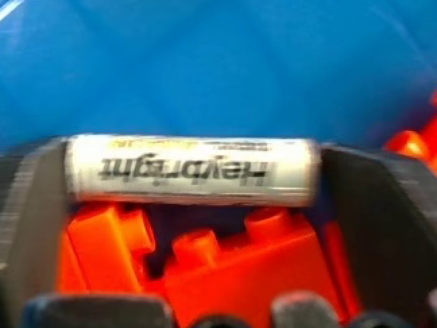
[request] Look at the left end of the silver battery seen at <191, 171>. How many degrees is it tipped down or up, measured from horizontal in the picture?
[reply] 2° up.
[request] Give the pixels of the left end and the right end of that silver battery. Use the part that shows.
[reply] <67, 167> and <318, 175>
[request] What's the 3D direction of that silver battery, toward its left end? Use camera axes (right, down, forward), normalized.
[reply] x=-1.00, y=-0.03, z=-0.04
